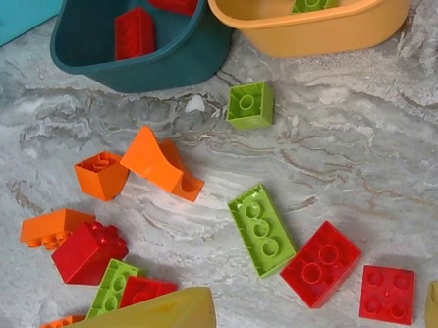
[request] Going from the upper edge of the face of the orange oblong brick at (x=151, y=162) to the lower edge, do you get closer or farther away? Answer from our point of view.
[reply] Closer
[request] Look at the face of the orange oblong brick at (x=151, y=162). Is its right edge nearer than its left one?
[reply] Yes
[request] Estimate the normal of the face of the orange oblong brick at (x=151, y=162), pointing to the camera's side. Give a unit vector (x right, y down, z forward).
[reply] x=-0.52, y=-0.31, z=-0.80
